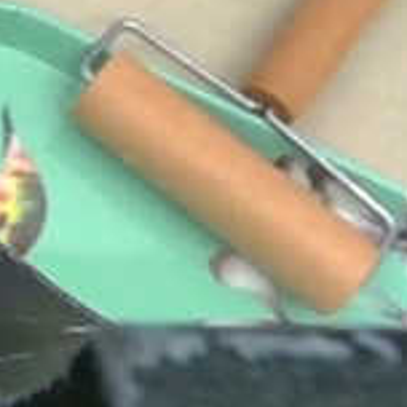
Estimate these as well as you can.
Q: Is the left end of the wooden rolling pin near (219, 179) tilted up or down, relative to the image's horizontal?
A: Up
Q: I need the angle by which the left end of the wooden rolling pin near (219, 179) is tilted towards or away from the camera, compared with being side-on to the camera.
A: Towards by 7 degrees
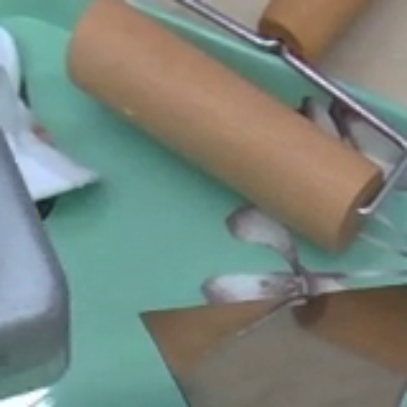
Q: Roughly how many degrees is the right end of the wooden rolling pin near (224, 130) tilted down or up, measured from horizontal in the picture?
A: Down by 30 degrees
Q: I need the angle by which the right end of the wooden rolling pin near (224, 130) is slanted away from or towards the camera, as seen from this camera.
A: Towards by 22 degrees
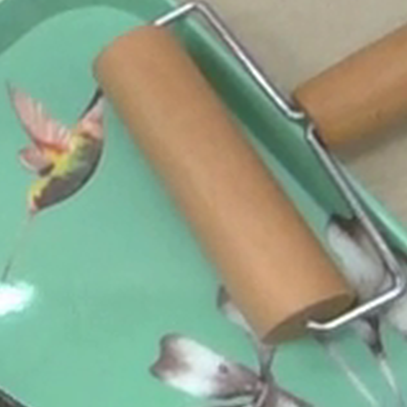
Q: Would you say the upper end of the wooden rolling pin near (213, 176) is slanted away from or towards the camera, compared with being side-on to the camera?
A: Away
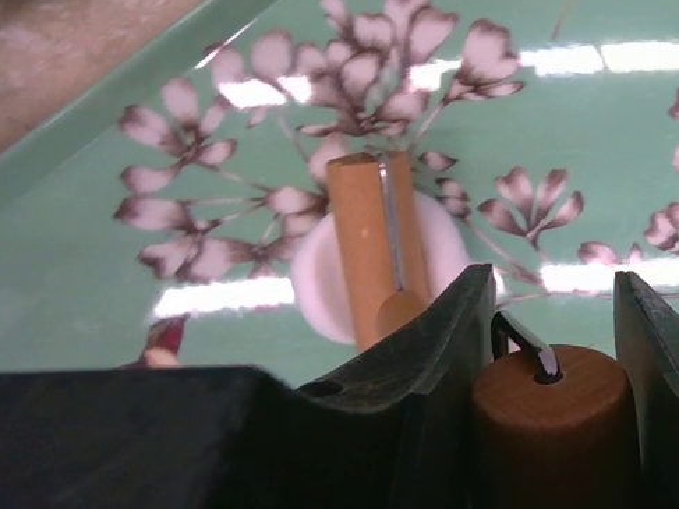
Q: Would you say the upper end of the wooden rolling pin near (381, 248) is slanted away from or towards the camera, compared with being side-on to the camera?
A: Towards
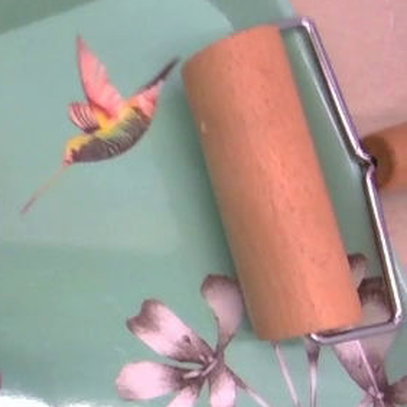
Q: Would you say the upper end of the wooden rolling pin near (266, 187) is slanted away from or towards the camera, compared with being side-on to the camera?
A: Away
